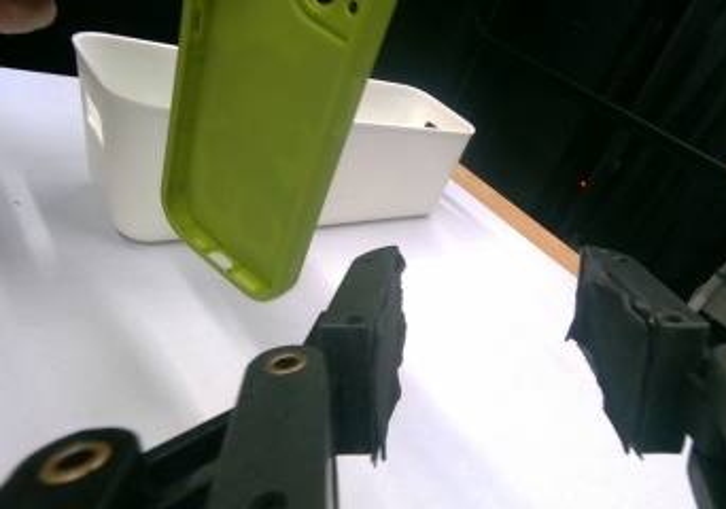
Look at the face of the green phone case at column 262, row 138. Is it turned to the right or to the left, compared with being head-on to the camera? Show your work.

Normal (right, down, forward): x=-0.63, y=0.33, z=-0.70
Result: to the left

